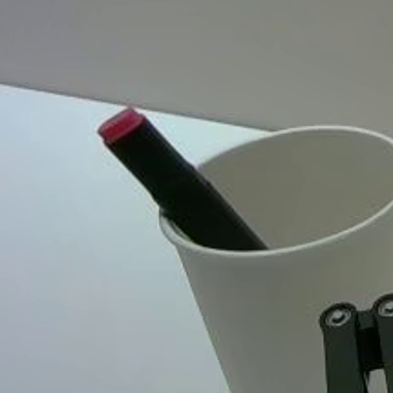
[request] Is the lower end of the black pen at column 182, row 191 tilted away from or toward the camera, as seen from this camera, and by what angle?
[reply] 16° away.
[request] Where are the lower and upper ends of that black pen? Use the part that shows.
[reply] column 251, row 261 and column 110, row 119
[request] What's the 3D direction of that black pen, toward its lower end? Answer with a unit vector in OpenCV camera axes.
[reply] (0.64, 0.71, 0.28)
